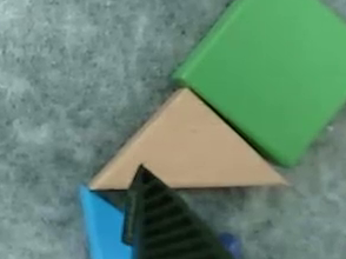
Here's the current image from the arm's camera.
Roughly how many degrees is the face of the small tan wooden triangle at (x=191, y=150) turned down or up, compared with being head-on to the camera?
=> 9 degrees down
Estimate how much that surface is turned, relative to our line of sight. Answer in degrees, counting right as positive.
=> 15
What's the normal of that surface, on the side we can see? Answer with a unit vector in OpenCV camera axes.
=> [0.23, 0.11, -0.97]
